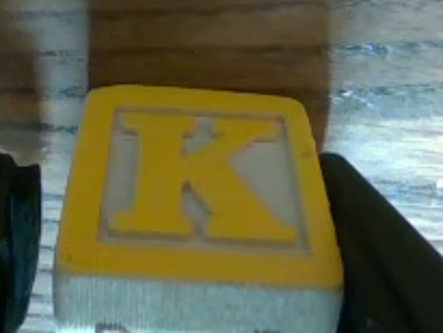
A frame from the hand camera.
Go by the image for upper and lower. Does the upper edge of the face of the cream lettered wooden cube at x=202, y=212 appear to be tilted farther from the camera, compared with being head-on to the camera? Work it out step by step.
Normal (right, down, forward): [0.09, -0.63, -0.77]
Result: Yes.
